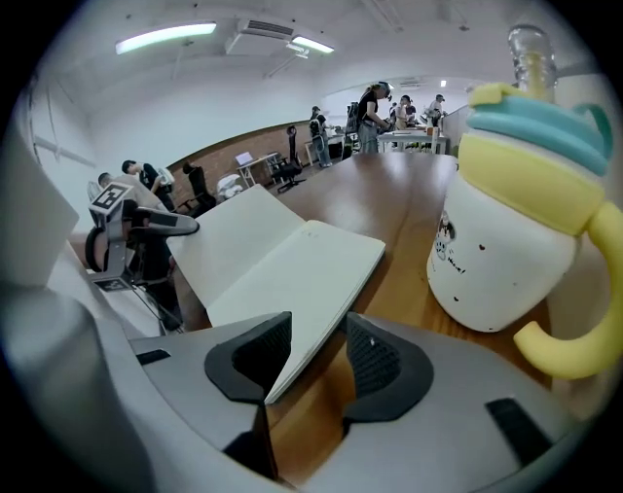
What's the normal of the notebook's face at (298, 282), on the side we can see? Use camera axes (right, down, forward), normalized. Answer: [-0.27, -0.70, -0.66]
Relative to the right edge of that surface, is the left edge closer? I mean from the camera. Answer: nope
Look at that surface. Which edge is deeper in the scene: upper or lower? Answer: upper
